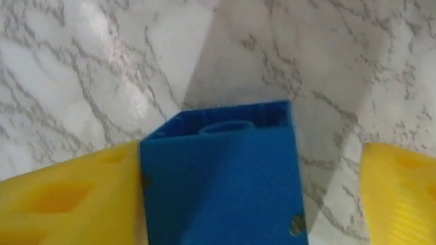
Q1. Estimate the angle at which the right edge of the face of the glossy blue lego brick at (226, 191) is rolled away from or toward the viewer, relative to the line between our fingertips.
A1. toward by 2°

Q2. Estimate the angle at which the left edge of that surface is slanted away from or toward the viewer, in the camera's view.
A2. away by 8°

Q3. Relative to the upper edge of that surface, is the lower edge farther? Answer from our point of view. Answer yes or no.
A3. yes

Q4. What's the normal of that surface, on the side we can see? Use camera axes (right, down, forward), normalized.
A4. x=-0.14, y=0.29, z=-0.95

